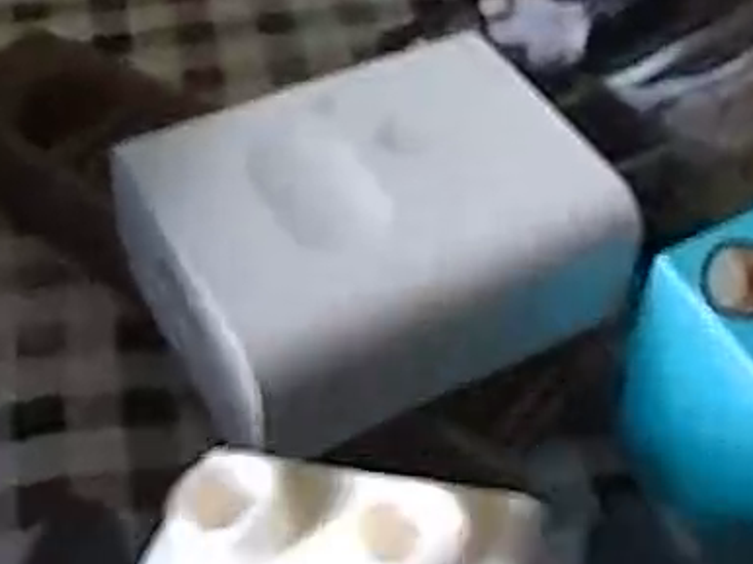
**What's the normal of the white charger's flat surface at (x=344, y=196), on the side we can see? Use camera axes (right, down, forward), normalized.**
(0.07, -0.62, -0.78)

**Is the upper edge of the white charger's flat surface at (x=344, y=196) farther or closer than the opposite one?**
Farther

